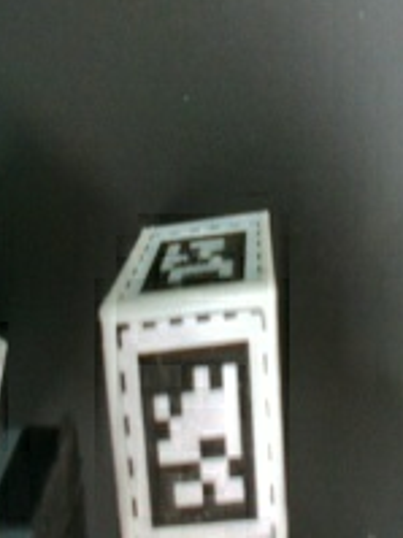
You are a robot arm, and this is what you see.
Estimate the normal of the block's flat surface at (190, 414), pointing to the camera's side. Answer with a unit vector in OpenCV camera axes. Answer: x=-0.13, y=0.29, z=-0.95
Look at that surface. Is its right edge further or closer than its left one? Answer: closer
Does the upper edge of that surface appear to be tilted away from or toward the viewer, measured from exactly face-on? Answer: toward the viewer
